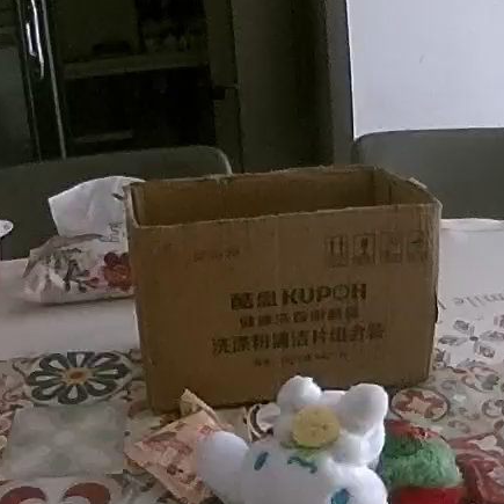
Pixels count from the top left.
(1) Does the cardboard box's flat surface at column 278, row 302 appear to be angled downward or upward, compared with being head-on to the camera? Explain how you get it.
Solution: Normal (right, down, forward): (0.17, 0.34, -0.93)
Result: Down.
